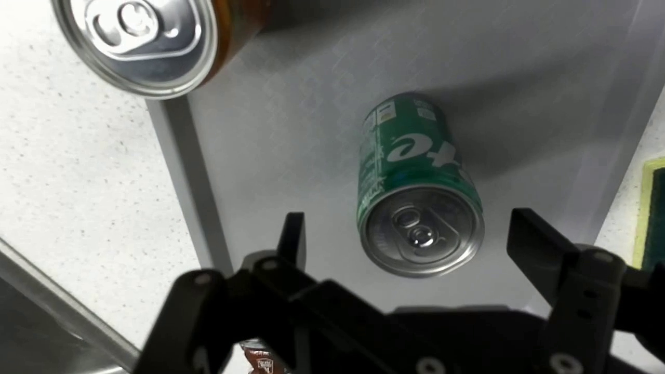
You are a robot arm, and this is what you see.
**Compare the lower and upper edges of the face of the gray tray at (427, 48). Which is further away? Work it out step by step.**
Normal (right, down, forward): x=-0.05, y=0.56, z=-0.83
Result: the lower edge

